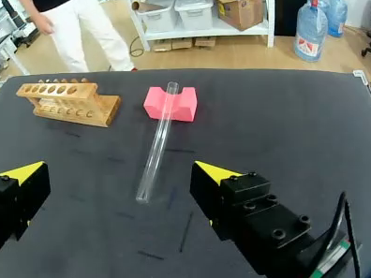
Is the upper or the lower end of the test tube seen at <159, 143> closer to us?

the lower end

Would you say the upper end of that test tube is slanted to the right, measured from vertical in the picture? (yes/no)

yes

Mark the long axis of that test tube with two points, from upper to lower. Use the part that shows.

<174, 82> and <141, 203>

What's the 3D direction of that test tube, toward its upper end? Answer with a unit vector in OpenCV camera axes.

[0.19, -0.94, 0.30]

